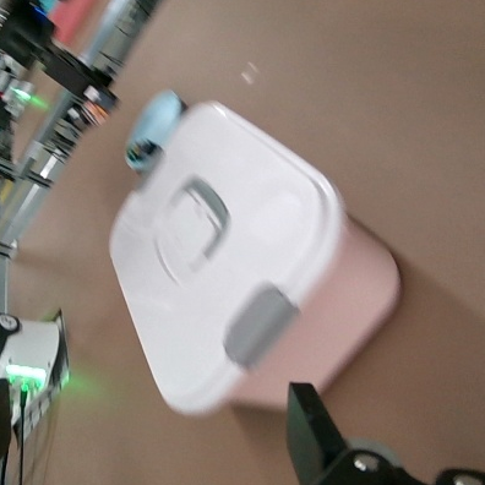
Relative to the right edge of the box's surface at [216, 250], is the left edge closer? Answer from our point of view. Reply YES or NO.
NO
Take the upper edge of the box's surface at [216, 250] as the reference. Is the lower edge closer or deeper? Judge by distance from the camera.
Closer.
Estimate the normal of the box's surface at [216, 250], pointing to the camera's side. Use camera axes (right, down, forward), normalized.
[-0.68, -0.36, -0.64]
